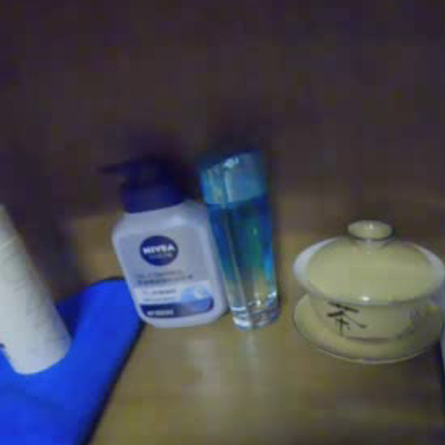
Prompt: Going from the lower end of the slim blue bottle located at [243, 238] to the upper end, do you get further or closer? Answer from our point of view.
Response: closer

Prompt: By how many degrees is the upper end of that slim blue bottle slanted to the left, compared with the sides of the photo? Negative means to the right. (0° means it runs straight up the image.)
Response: 10

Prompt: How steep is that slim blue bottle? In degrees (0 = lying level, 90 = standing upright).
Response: 86°

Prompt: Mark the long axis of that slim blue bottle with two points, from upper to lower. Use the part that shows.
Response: [228, 151] and [258, 327]

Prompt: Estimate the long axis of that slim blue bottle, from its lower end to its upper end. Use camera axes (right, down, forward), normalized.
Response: (-0.16, -0.87, -0.46)

